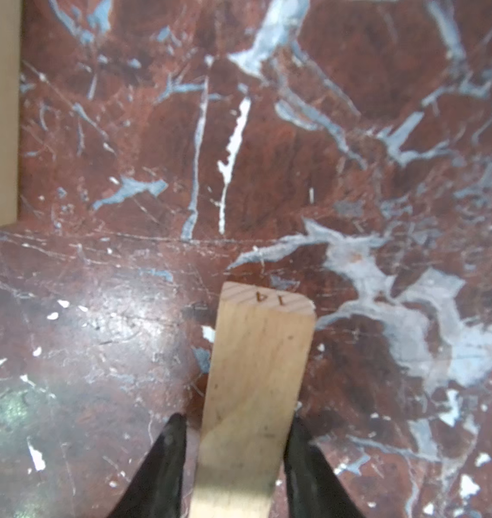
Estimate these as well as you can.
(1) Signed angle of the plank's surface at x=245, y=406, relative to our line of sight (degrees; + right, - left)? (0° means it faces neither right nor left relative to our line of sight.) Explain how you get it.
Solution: Normal (right, down, forward): (-0.04, 0.23, -0.97)
Result: -3
